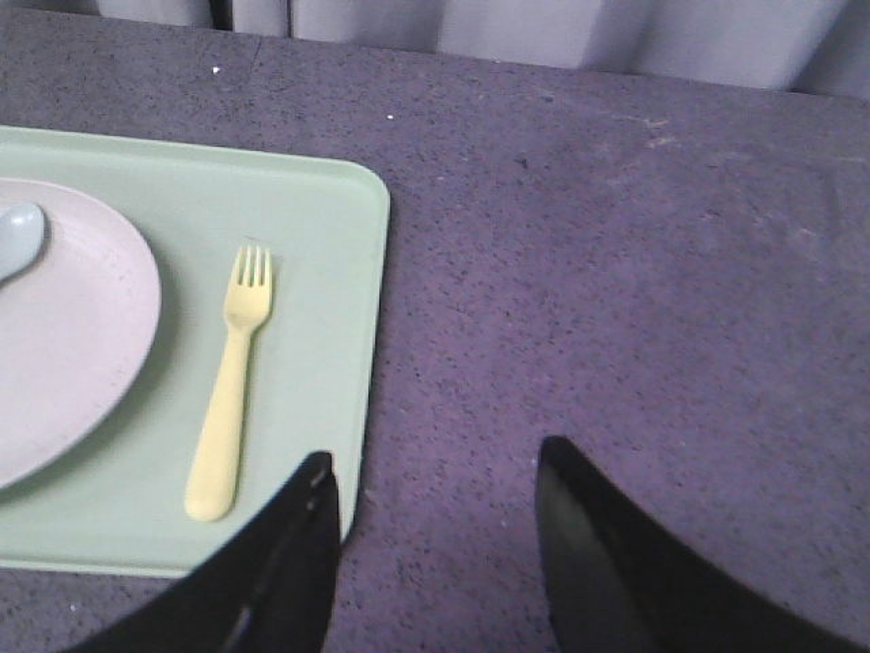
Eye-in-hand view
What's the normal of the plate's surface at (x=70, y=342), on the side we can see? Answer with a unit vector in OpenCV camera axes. (0.08, -0.53, -0.84)
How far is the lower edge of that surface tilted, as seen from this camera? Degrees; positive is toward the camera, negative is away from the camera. 33
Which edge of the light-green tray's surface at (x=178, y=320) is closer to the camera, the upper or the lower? lower
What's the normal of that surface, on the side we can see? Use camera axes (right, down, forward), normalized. (0.08, -0.53, -0.84)
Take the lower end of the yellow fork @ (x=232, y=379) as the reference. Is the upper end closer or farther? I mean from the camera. farther
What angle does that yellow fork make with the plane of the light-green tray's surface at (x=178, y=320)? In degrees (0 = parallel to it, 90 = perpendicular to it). 2°
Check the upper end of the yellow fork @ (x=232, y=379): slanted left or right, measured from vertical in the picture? right
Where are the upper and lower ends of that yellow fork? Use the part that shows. (x=258, y=247) and (x=204, y=520)
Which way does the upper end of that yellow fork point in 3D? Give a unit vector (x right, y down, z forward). (-0.01, -0.83, 0.56)
